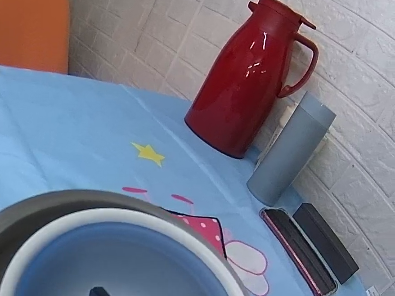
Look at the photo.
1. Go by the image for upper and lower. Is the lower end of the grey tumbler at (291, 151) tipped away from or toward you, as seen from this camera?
Away from me.
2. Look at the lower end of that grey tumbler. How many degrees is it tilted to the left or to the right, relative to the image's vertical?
34 degrees to the left.
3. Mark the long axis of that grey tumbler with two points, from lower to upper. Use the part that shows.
(257, 199) and (321, 102)
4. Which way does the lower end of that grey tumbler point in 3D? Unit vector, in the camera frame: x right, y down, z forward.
x=-0.50, y=0.80, z=0.33
